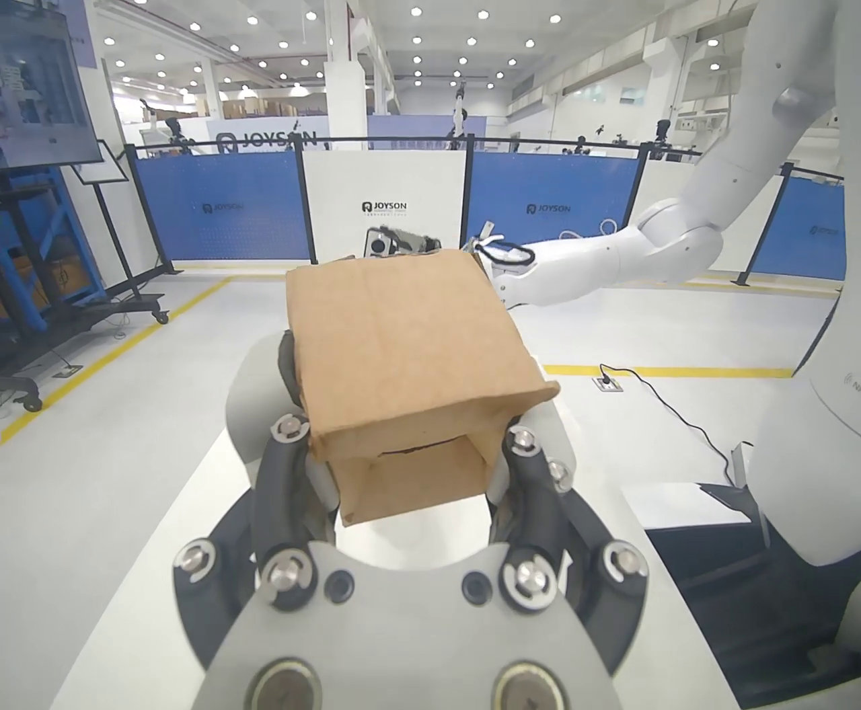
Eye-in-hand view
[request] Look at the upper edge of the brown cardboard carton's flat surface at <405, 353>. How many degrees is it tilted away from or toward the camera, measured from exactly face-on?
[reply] 37° away
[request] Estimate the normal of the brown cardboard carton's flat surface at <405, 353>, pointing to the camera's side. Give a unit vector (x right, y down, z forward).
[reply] [0.08, -0.59, -0.80]
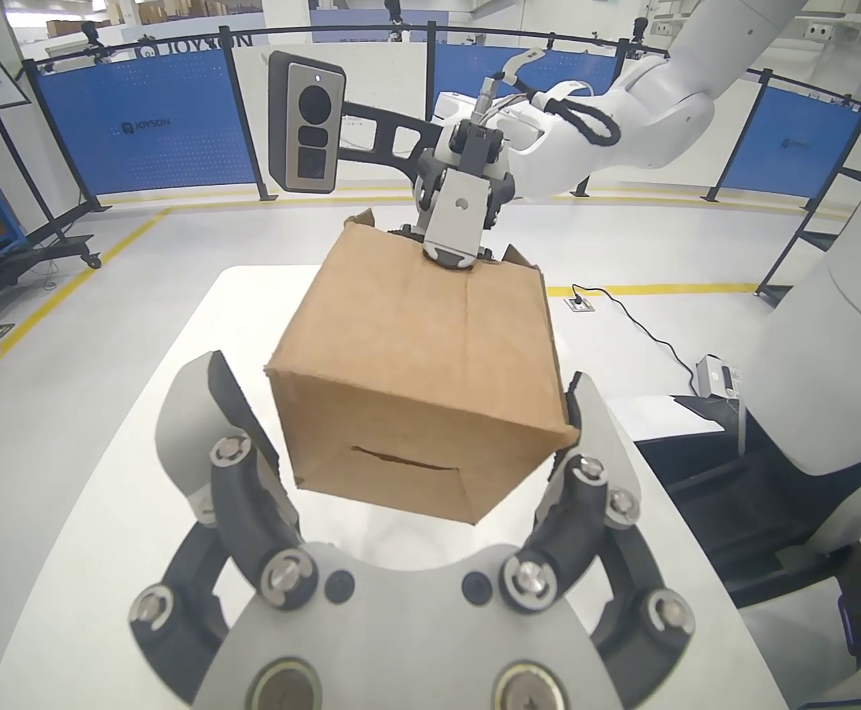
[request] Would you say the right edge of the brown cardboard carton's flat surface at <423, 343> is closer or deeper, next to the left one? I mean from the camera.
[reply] deeper
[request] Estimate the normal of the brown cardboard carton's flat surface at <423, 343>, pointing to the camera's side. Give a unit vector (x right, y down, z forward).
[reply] [0.19, -0.58, -0.79]
